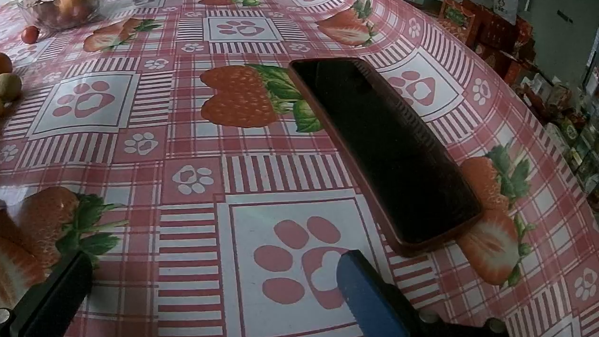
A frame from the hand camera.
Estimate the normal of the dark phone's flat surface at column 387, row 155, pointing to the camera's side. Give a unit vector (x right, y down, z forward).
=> x=0.16, y=-0.65, z=-0.74
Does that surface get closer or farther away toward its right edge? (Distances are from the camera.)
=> Farther away
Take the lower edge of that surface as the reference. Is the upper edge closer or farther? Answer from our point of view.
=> Farther
